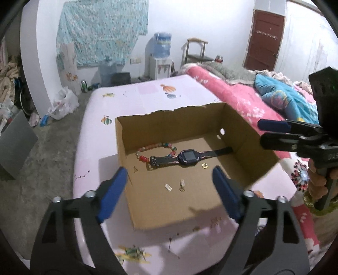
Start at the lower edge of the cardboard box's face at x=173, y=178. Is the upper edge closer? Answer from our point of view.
No
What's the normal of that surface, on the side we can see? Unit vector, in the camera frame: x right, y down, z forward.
x=0.07, y=-0.67, z=-0.74
